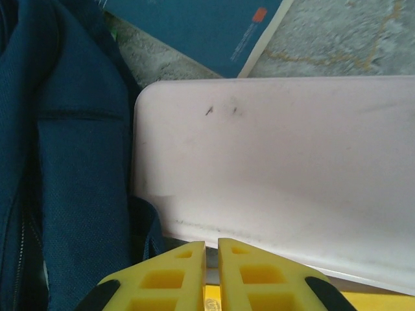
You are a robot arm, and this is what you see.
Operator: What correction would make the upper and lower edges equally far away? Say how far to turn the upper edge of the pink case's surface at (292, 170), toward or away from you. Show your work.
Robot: Normal (right, down, forward): x=-0.38, y=0.00, z=-0.93
Result: turn it away from me by 3°
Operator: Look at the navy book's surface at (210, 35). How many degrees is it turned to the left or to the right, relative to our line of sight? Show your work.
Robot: Normal (right, down, forward): x=-0.42, y=0.04, z=-0.91
Result: left by 26°
